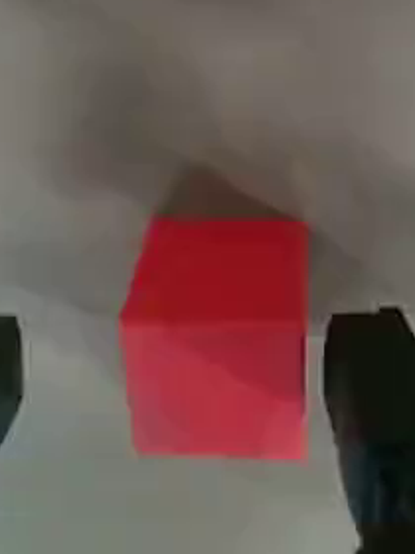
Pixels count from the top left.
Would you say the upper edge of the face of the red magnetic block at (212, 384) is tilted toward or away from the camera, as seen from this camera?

toward

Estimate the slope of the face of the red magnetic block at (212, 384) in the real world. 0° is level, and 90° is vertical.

4 deg

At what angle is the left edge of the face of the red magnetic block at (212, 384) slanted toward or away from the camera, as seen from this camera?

7 deg away

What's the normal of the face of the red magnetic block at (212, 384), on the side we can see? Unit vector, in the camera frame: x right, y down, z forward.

(-0.10, 0.56, -0.82)

